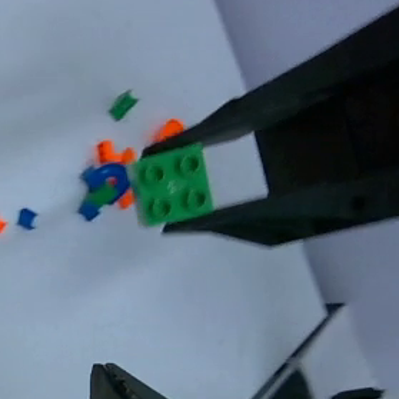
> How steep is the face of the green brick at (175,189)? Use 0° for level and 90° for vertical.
43°
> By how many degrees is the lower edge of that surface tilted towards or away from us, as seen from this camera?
0°
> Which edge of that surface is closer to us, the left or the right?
the left edge
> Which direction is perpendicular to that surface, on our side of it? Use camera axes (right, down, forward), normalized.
(0.27, 0.01, -0.96)
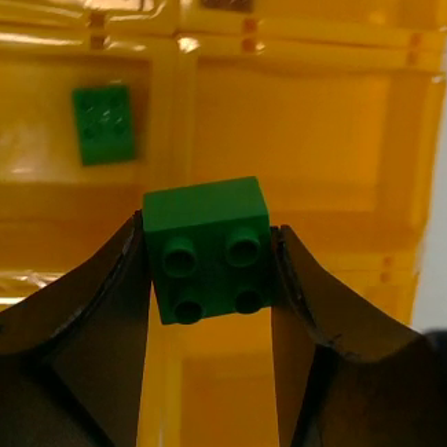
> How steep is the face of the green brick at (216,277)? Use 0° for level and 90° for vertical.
17°
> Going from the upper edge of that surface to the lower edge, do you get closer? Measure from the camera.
no
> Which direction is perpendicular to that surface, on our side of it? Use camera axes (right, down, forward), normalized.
(0.09, 0.54, -0.84)
